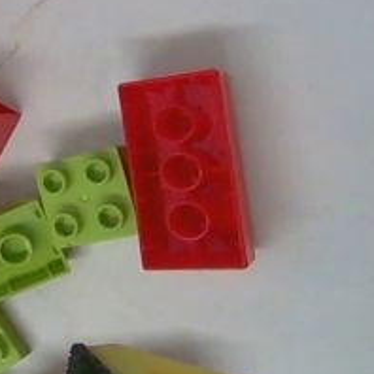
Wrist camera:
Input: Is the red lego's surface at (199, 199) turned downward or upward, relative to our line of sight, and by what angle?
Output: 4 degrees downward.
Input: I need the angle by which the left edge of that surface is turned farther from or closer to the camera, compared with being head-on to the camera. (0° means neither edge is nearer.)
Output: 12 degrees farther from the camera.
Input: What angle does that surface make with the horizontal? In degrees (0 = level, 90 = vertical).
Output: 2 degrees.
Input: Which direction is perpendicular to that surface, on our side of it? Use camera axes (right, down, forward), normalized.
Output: x=-0.22, y=0.05, z=-0.97
